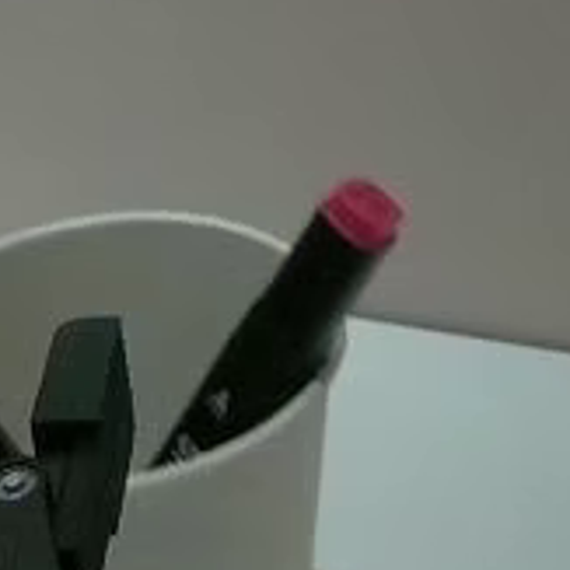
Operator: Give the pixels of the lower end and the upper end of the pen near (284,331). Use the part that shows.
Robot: (175,478) and (387,193)
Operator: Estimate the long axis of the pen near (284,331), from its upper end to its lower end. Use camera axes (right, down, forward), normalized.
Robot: (-0.49, 0.66, 0.57)
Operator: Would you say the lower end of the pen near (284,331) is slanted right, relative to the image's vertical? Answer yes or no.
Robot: No
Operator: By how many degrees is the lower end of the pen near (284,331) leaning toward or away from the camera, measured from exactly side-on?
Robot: 37 degrees away
